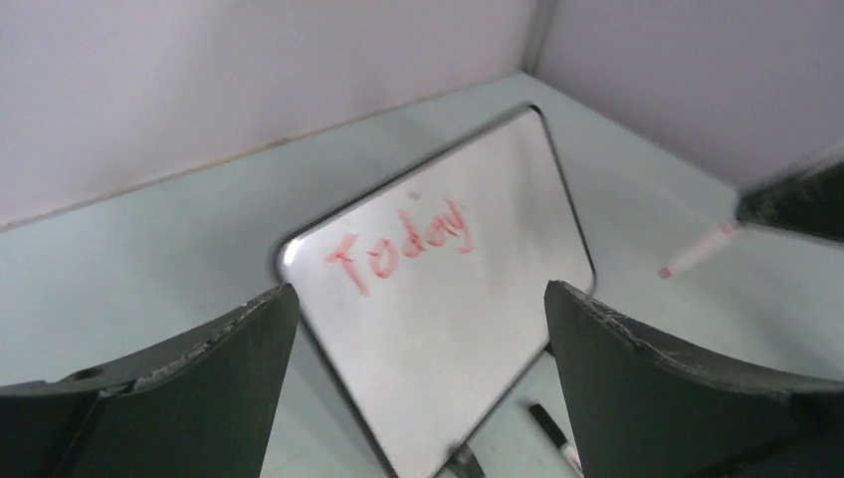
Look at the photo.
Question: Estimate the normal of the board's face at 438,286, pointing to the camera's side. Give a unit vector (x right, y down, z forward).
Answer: [0.62, -0.04, -0.79]

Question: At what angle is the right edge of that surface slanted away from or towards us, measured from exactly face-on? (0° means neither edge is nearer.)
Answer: away by 40 degrees

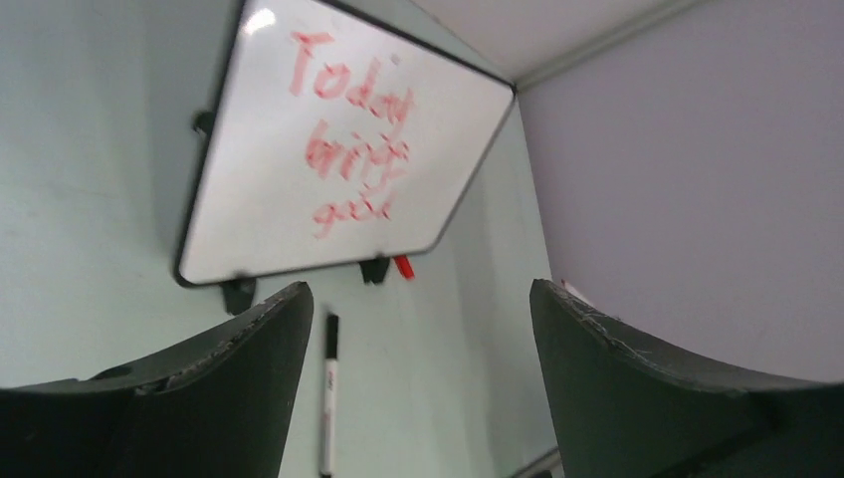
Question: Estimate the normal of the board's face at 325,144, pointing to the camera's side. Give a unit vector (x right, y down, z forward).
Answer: [0.66, 0.59, -0.47]

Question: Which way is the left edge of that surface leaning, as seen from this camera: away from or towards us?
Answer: towards

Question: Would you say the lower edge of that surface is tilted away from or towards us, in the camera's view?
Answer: away

